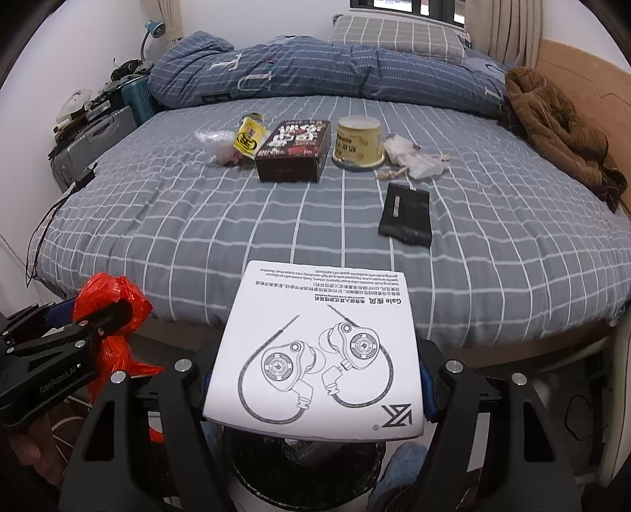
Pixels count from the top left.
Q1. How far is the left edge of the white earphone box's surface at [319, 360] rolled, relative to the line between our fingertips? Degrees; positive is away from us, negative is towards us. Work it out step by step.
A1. Normal (right, down, forward): (0.02, -0.70, -0.71)
Line between the fingertips: (1.00, 0.00, -0.02)
Result: -2

